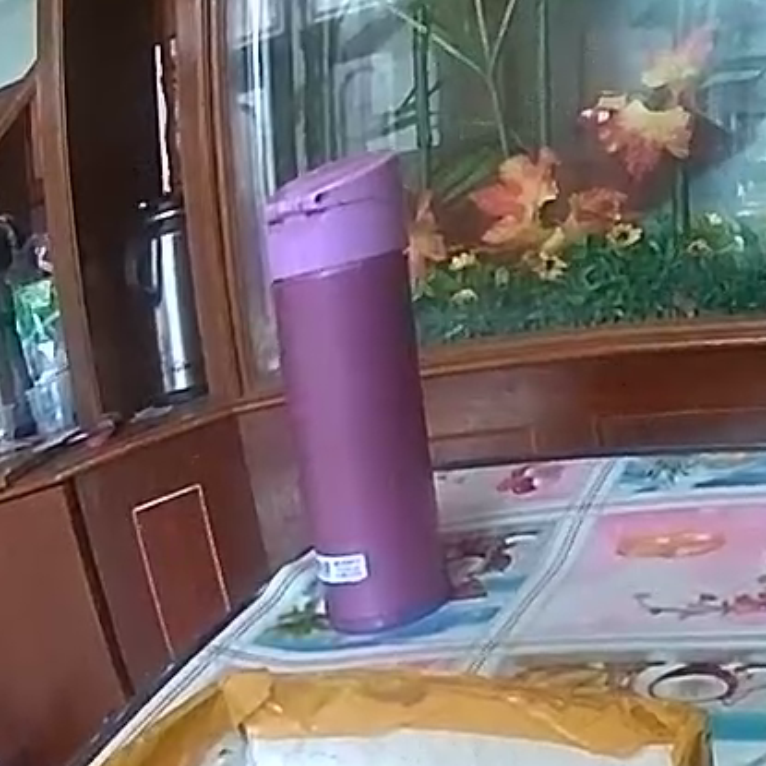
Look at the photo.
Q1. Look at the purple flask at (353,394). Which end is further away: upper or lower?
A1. The lower end

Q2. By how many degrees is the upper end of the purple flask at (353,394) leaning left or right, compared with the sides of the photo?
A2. Left by 8 deg

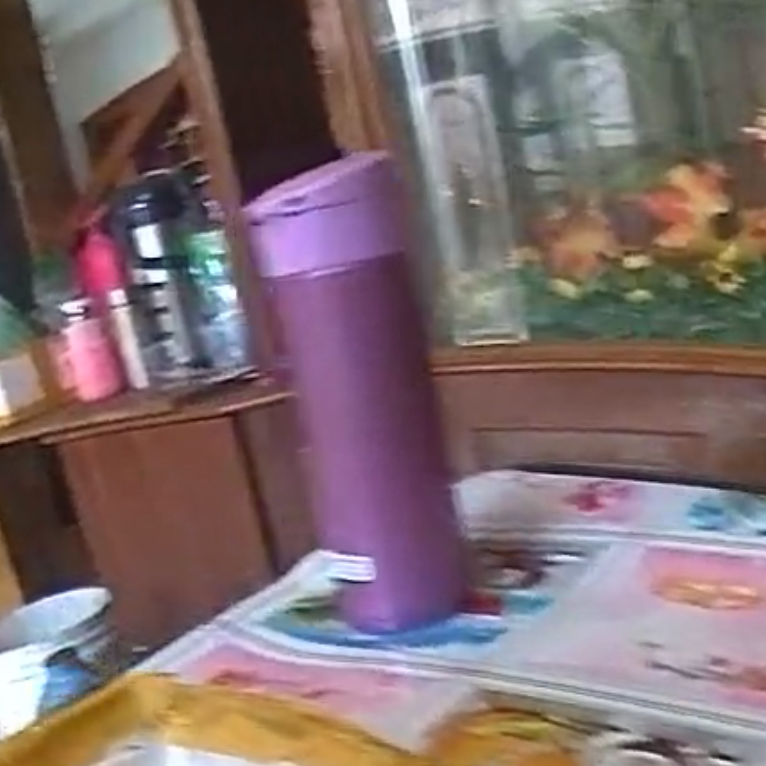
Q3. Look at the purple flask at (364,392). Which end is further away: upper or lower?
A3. The lower end

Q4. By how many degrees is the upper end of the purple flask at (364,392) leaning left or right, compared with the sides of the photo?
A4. Left by 11 deg

